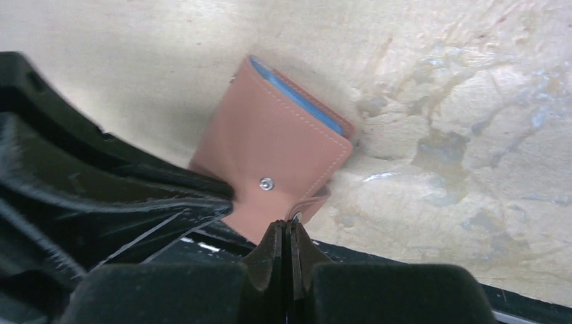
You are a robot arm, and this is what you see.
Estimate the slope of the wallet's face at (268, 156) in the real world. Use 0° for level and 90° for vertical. 6°
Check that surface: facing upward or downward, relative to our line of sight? Downward
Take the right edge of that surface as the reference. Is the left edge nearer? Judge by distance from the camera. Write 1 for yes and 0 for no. 0
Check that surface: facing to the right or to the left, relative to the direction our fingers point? To the left
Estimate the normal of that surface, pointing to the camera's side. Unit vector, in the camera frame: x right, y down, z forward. x=-0.34, y=0.34, z=-0.88
